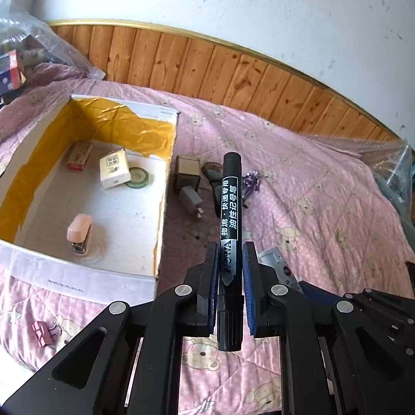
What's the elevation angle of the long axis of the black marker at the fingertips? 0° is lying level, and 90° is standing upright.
13 degrees.
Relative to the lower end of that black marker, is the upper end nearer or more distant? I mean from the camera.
More distant.
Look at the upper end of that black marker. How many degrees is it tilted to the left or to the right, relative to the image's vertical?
0 degrees.
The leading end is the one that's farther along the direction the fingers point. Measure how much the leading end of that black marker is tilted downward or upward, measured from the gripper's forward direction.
43 degrees up.
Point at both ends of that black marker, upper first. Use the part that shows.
(230, 152) and (230, 351)
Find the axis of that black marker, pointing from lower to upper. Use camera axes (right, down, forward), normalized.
(0.06, -0.89, 0.46)
